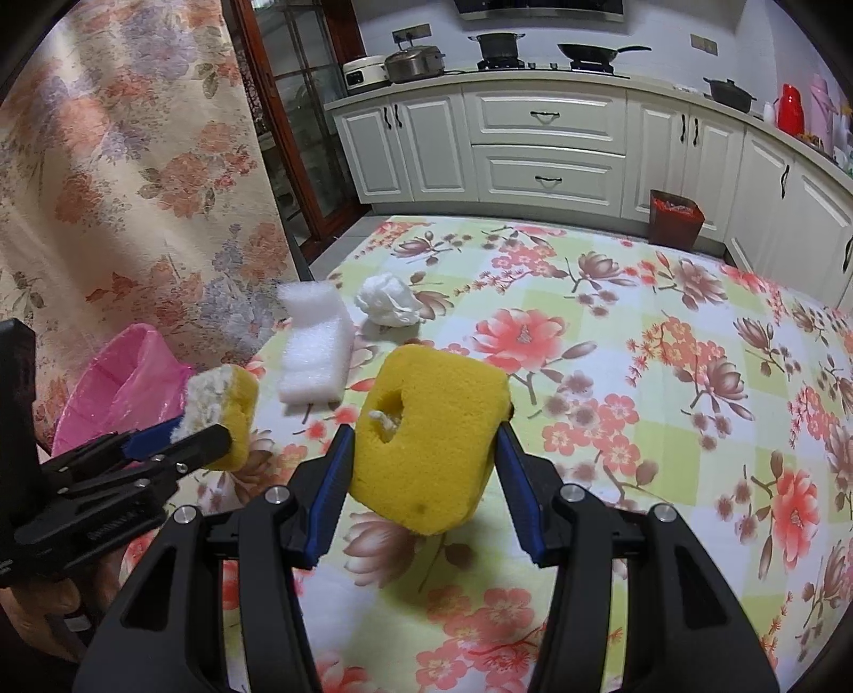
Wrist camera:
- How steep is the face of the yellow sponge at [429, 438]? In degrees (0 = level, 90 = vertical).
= 14 deg.
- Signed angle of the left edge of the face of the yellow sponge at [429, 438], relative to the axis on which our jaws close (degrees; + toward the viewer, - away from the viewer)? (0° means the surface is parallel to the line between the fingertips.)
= -16
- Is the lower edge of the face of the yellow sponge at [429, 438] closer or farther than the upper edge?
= Closer.
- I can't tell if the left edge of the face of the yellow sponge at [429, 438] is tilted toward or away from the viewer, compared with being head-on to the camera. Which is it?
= Away.
